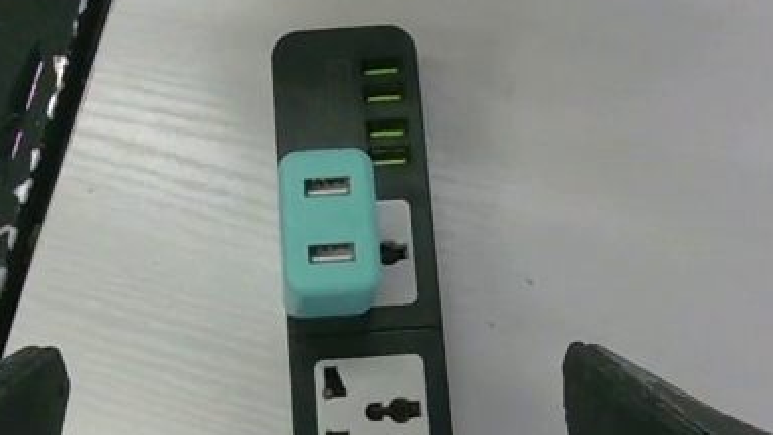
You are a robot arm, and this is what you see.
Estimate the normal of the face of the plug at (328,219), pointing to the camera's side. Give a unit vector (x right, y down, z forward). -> [0.13, -0.26, -0.96]
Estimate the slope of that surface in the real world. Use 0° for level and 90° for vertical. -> 3°
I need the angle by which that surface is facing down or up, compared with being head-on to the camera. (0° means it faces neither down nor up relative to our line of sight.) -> up by 15°
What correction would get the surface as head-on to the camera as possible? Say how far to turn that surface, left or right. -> turn it left by 4°
